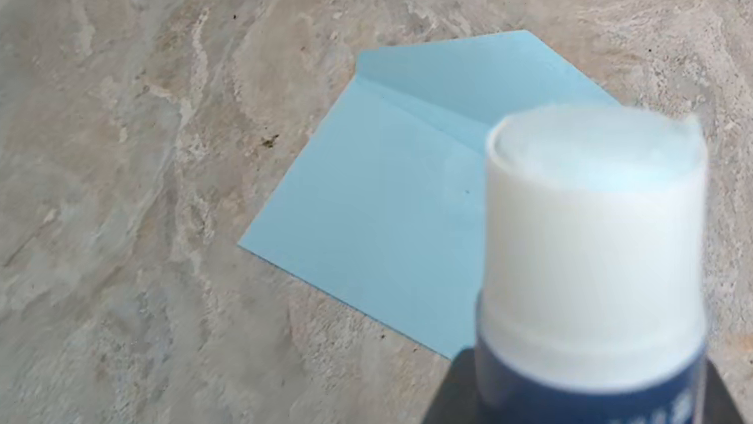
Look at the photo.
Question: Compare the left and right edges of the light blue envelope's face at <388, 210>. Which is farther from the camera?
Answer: The left edge.

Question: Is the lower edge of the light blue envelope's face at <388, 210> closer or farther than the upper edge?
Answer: Closer.

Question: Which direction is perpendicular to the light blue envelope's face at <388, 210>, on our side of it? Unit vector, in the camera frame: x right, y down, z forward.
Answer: (-0.36, -0.40, -0.84)

